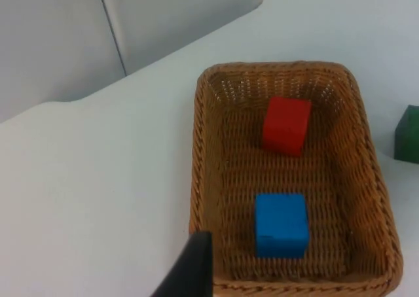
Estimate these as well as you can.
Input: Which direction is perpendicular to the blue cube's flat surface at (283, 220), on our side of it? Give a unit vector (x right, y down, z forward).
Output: x=-0.05, y=-0.58, z=-0.81
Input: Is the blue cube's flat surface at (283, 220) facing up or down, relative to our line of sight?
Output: up
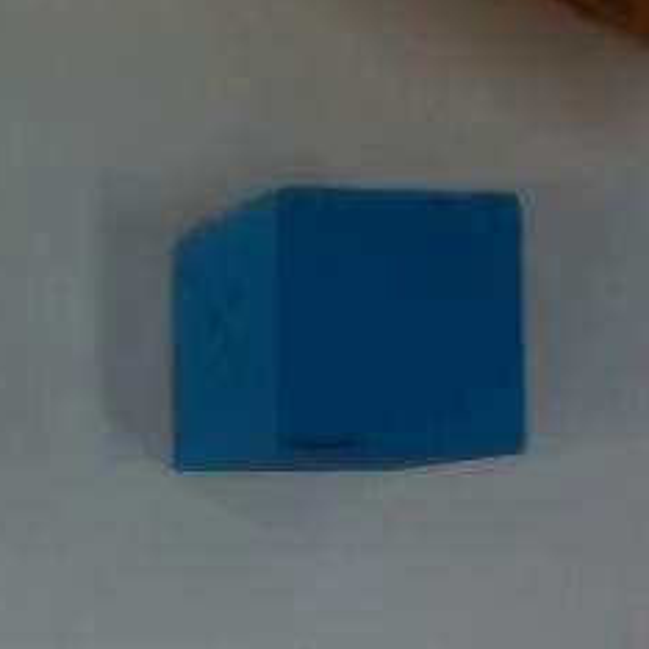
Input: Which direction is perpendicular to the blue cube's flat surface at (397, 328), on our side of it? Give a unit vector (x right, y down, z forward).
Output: x=0.44, y=-0.16, z=-0.88
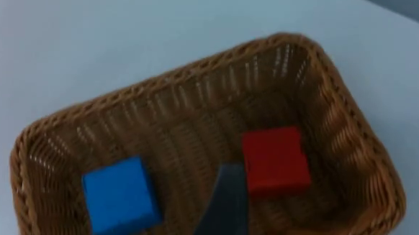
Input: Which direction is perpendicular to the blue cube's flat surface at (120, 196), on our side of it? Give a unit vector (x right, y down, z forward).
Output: x=-0.04, y=-0.37, z=-0.93
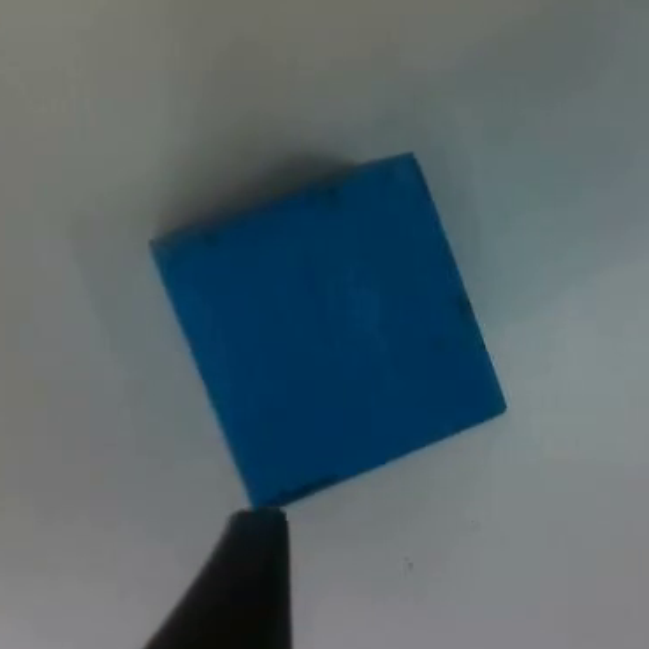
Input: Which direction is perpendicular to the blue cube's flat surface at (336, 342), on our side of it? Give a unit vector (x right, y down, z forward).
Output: x=0.16, y=0.08, z=-0.98
